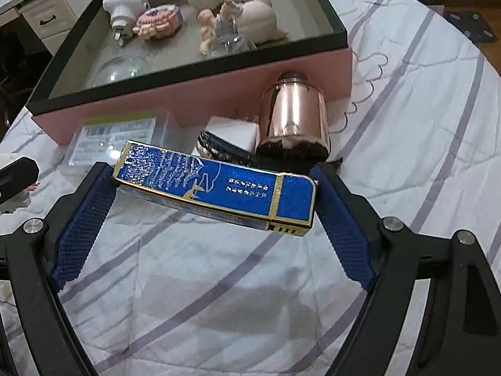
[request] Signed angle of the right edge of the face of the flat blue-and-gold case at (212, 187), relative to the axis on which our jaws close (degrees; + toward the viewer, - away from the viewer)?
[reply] 3
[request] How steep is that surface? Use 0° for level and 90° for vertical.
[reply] 15 deg
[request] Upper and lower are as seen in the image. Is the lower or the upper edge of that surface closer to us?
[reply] Lower
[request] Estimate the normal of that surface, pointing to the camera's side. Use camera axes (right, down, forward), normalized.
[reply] (0.07, -0.40, -0.91)
